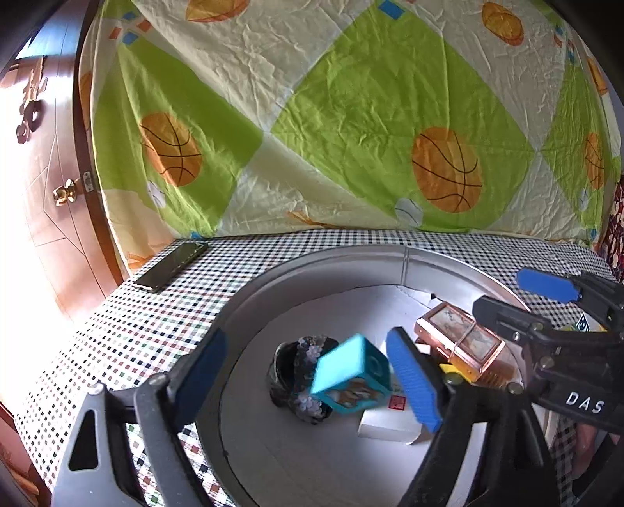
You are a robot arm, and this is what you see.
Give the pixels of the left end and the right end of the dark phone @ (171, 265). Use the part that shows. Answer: (139, 292) and (204, 239)
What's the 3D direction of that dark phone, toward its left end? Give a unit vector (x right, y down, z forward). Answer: (-0.27, 0.48, -0.83)
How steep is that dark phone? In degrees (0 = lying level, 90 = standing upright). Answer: 2 degrees
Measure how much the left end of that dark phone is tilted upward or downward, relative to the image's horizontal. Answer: 40 degrees down
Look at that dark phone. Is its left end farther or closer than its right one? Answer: closer
